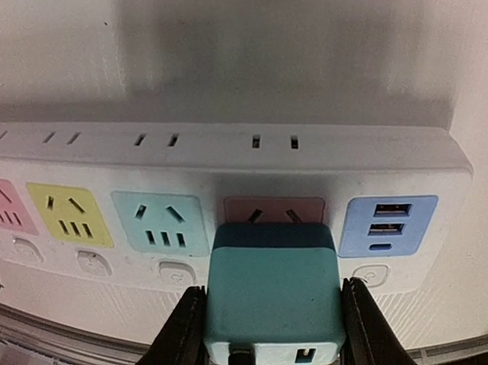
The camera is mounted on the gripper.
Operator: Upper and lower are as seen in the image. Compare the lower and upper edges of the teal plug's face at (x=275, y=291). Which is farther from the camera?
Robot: Upper.
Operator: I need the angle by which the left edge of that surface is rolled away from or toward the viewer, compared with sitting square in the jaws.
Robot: Toward by 2°.
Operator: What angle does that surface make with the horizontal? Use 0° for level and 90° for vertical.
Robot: 89°.
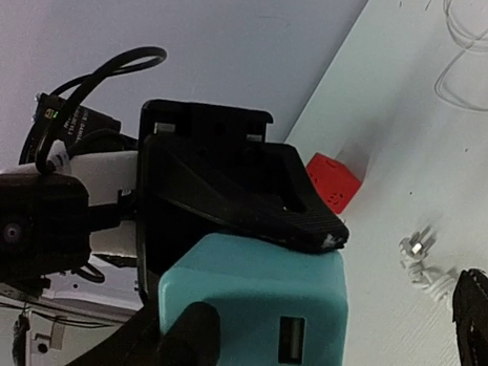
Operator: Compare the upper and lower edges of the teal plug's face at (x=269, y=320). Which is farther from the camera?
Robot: Lower.
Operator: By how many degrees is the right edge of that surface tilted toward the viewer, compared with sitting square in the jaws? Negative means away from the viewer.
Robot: 0
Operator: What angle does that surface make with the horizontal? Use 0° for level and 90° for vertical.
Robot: 50°.
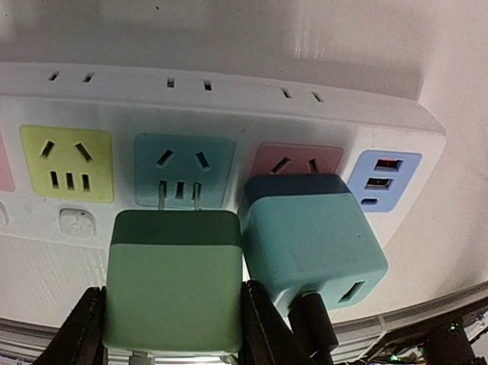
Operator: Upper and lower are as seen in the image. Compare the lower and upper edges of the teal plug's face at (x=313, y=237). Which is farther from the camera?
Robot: Upper.
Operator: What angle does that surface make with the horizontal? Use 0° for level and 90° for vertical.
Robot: 83°.
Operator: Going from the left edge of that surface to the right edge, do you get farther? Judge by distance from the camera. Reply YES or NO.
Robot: YES
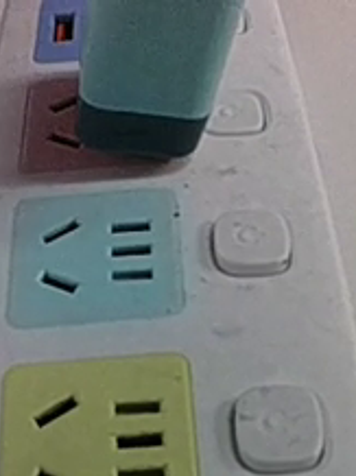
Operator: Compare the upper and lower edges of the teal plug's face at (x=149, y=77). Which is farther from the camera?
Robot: Lower.
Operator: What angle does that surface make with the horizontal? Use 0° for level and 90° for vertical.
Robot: 77°.
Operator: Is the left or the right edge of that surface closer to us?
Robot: Right.
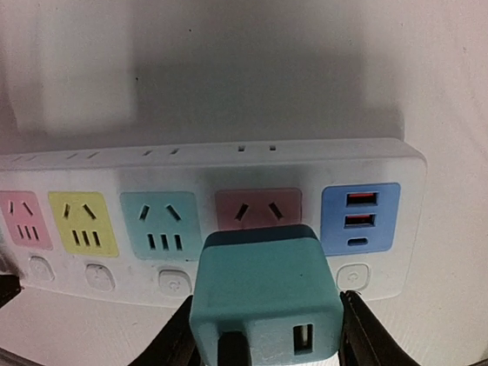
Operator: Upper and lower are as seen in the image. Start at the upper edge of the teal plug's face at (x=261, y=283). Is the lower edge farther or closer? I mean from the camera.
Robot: Closer.
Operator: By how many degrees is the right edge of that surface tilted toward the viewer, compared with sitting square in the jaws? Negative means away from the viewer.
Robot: 1
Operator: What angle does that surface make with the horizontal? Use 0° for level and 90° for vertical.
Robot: 86°.
